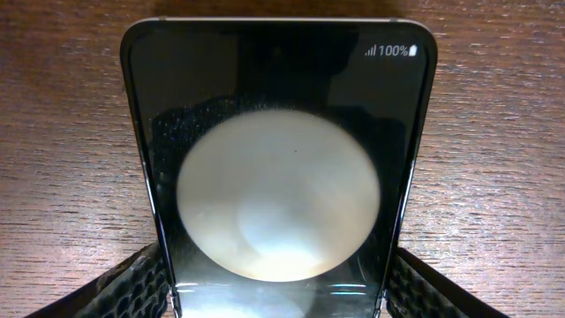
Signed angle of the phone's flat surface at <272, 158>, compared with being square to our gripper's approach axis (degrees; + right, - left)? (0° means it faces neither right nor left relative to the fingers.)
1
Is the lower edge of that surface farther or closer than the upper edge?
farther
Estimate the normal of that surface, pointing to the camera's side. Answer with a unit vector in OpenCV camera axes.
(0.01, 0.37, -0.93)
